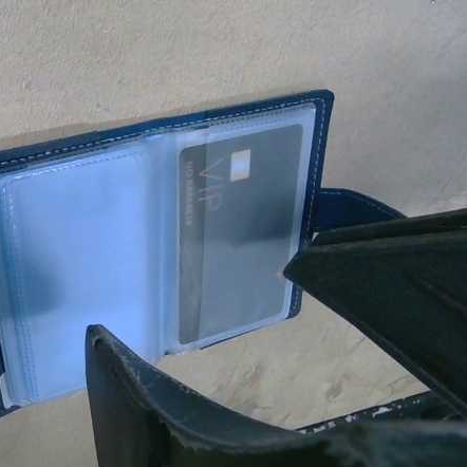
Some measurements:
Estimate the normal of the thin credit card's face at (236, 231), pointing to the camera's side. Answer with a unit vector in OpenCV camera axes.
x=0.65, y=0.34, z=-0.68
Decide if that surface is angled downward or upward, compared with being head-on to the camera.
down
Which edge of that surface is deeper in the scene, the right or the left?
right
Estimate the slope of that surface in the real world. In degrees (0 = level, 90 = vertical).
0 deg
